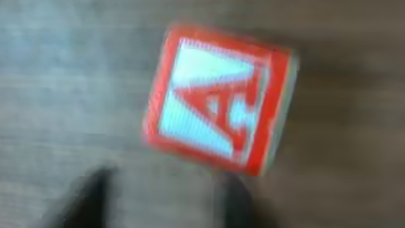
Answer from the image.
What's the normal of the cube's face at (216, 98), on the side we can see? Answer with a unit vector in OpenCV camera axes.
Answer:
[-0.26, 0.07, -0.96]
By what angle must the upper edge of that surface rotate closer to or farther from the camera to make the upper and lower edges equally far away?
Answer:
Turn it 2° farther from the camera
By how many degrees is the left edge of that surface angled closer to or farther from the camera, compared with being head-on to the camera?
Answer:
13° farther
